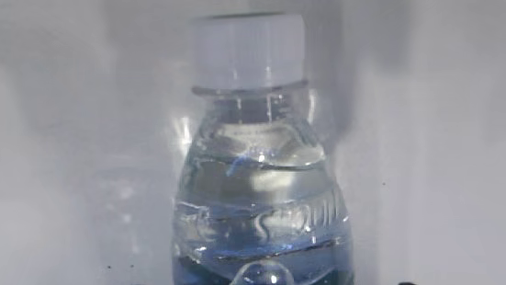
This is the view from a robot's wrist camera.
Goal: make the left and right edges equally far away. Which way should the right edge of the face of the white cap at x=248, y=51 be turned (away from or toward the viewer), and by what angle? 0 degrees
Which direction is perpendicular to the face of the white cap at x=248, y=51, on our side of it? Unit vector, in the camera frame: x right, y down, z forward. [0.01, 0.29, -0.96]
